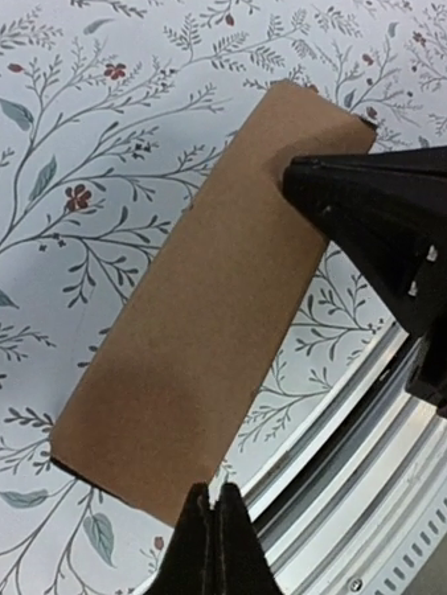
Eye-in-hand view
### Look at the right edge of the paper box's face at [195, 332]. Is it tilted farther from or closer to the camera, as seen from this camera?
farther from the camera

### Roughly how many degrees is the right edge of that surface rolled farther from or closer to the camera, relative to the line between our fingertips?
farther from the camera by 13 degrees

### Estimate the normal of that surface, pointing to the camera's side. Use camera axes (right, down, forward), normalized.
x=0.25, y=-0.18, z=-0.95

